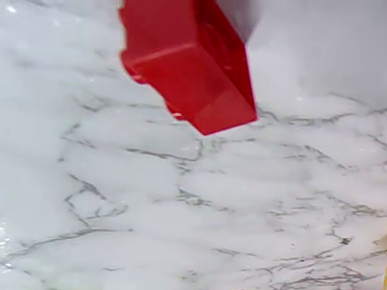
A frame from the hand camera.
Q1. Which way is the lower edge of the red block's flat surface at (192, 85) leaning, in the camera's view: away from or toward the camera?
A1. Away.

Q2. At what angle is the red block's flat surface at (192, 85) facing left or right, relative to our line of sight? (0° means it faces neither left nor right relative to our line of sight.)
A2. Right by 1°.

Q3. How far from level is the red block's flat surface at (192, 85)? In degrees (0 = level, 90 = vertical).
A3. 1°.

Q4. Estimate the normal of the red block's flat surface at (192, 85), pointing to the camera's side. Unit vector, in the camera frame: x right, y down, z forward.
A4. x=0.03, y=0.79, z=-0.61

